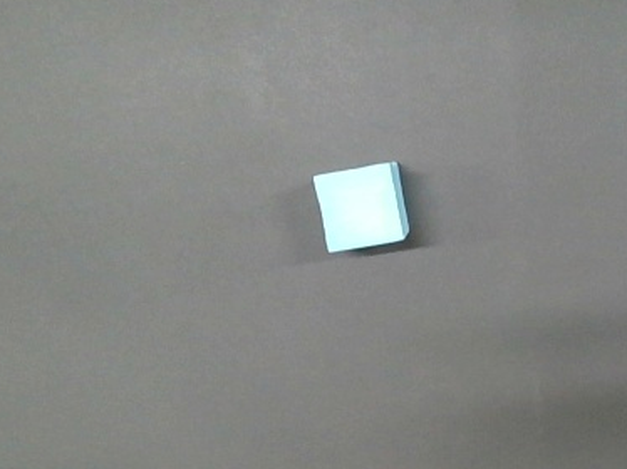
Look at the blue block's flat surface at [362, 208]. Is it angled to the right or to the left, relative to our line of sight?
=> left
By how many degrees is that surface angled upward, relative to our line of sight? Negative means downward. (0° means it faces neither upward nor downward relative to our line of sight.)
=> -3
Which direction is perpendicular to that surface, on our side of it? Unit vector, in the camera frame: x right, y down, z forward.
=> (-0.22, 0.10, -0.97)
